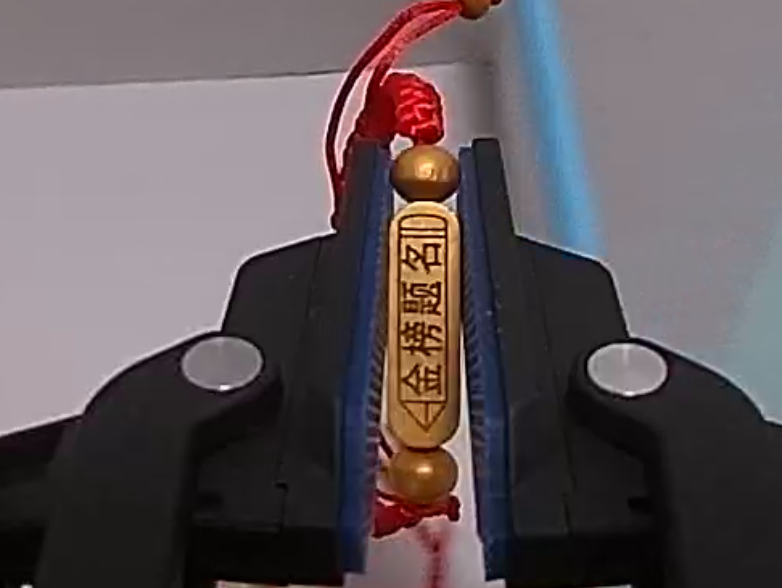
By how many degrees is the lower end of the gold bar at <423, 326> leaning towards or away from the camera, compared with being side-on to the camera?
5° towards

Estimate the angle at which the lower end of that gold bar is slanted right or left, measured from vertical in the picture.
1° left

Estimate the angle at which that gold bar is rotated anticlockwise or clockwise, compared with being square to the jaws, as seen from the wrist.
2° clockwise

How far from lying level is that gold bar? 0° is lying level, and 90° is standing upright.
16°

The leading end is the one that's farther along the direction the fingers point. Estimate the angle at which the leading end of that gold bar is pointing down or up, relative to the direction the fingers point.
47° up

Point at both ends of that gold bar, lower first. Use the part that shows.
<420, 450> and <426, 202>

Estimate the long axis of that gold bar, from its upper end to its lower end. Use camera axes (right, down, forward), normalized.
(-0.03, 0.99, -0.13)

